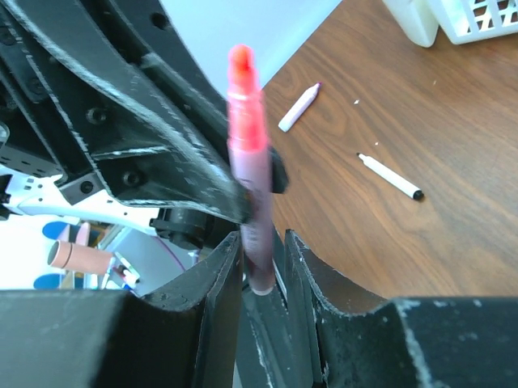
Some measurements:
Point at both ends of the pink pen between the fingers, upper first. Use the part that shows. column 240, row 45 and column 265, row 295
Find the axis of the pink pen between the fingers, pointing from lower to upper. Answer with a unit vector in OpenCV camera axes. [-0.07, -0.75, -0.66]
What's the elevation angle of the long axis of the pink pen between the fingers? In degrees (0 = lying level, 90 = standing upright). 49 degrees
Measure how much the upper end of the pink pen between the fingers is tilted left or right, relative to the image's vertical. 6 degrees left
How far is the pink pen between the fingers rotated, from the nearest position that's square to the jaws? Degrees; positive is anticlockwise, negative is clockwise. 3
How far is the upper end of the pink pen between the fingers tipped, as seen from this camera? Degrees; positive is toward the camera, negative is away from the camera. 45
